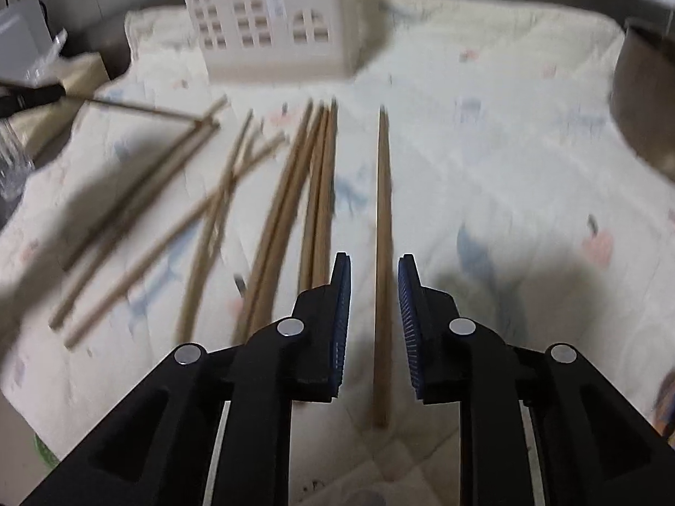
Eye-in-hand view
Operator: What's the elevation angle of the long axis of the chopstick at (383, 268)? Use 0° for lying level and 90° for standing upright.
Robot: 0°
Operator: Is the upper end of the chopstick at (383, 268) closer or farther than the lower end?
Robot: farther
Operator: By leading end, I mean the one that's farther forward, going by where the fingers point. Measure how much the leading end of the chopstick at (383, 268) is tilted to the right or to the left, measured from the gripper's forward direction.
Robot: 2° to the right
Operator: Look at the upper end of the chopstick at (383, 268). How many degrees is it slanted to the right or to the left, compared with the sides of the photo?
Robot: 0°
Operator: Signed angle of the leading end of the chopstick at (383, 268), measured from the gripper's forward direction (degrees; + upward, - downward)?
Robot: 29
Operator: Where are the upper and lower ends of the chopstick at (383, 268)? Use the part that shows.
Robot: (383, 107) and (381, 427)
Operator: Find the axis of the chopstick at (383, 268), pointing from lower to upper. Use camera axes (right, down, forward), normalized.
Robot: (0.09, -0.83, 0.55)
